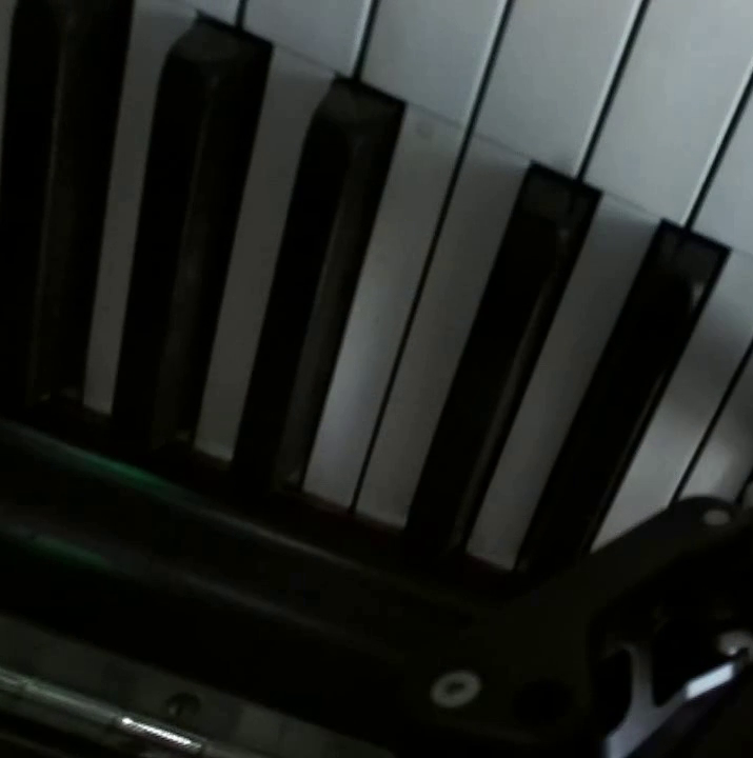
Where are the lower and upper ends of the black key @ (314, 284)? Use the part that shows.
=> (263, 482) and (365, 86)
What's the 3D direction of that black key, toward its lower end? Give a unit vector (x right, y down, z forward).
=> [-0.24, 0.82, 0.52]
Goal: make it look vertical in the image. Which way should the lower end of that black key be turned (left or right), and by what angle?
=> turn it right by 15°
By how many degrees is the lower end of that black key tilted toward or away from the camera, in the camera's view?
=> away from the camera by 28°
